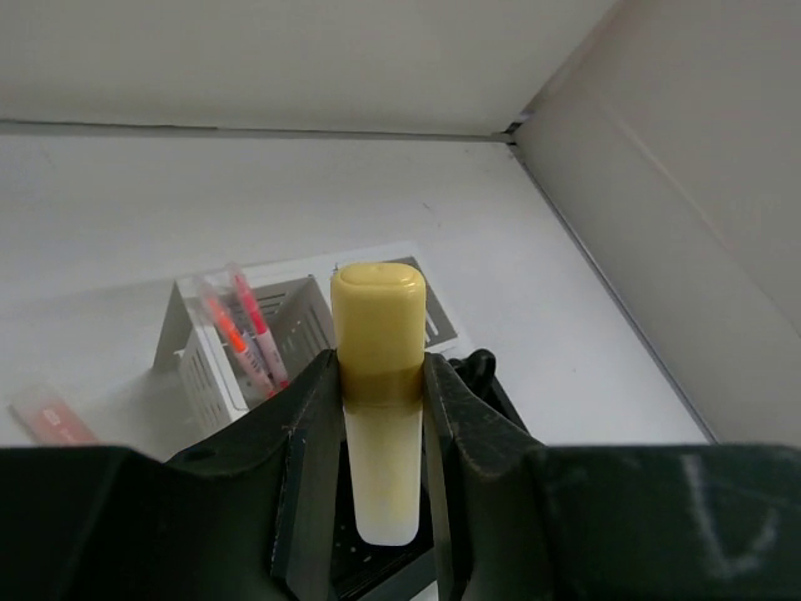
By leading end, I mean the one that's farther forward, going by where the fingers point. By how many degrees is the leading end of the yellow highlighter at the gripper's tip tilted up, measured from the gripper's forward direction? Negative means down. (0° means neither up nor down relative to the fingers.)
75
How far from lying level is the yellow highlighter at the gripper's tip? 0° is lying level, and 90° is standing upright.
55 degrees
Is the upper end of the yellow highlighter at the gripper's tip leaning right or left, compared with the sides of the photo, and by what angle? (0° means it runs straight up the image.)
Left by 4 degrees
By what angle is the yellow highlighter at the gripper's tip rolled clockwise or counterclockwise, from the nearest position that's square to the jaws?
Counterclockwise by 1 degree
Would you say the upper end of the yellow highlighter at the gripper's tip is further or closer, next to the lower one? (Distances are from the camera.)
Closer
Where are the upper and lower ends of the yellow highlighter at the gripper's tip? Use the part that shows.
(373, 263) and (391, 546)
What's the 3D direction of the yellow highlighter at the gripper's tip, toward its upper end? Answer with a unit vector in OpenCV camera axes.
x=-0.02, y=-0.82, z=-0.57
